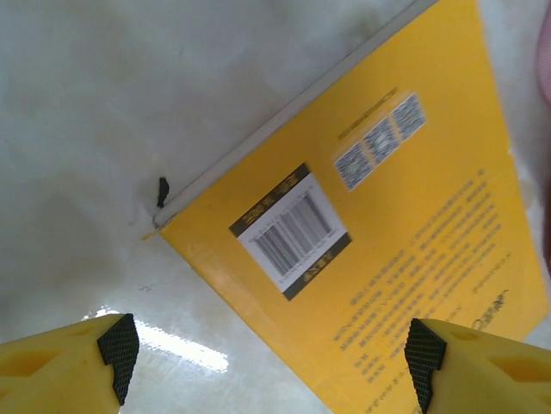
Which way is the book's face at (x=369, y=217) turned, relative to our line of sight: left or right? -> right
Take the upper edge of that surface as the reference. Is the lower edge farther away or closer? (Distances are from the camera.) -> farther away
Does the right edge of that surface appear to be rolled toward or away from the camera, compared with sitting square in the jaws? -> away
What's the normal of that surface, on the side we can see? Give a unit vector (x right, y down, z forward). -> [0.44, 0.22, -0.87]
